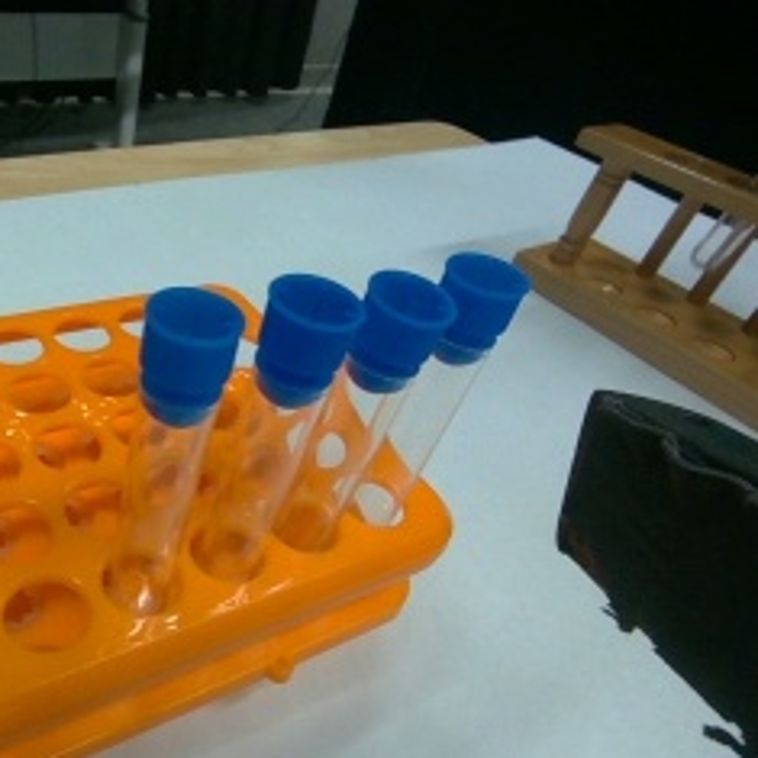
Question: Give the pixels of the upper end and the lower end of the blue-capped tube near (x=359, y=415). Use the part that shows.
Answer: (x=423, y=278) and (x=296, y=549)

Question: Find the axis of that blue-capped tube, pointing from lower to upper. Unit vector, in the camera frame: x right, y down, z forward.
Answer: [0.32, -0.72, -0.61]

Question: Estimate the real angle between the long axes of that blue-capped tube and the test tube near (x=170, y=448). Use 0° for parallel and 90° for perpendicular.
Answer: 2 degrees

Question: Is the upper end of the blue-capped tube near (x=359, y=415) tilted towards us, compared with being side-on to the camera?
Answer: yes

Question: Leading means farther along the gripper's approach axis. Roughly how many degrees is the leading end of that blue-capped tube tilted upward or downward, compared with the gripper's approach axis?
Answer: 63 degrees downward

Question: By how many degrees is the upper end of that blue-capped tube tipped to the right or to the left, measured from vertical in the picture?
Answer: 25 degrees to the right

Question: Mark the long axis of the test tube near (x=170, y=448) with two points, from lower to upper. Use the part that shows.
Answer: (x=134, y=613) and (x=204, y=289)

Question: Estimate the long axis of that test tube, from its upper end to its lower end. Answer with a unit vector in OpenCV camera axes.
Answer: [-0.33, 0.69, 0.64]

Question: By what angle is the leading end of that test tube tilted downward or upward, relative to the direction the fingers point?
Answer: 61 degrees downward

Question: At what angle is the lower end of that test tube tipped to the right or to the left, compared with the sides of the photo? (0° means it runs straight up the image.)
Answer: 12 degrees to the left

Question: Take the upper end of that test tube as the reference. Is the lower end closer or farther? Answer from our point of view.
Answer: farther

